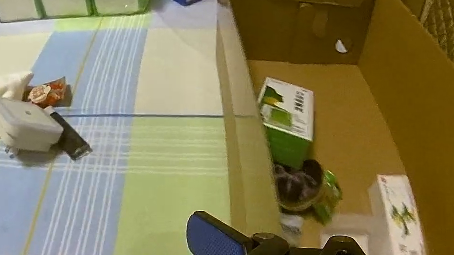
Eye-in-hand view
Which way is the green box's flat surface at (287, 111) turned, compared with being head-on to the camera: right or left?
right

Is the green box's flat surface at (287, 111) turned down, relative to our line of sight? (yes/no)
no

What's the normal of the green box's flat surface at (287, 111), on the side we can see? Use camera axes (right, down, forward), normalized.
[0.21, -0.85, -0.49]

